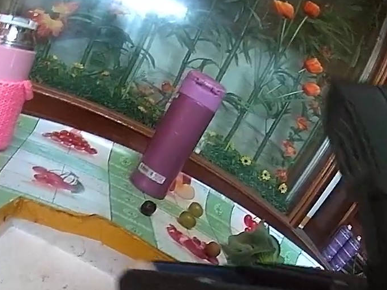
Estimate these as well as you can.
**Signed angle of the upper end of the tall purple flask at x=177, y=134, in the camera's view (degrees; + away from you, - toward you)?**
-5

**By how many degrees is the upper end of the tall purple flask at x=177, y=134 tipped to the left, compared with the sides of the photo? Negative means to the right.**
-30

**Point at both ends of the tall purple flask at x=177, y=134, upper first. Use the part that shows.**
x=210, y=77 and x=143, y=192

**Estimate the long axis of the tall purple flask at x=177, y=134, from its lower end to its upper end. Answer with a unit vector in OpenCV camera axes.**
x=0.53, y=-0.84, z=-0.09

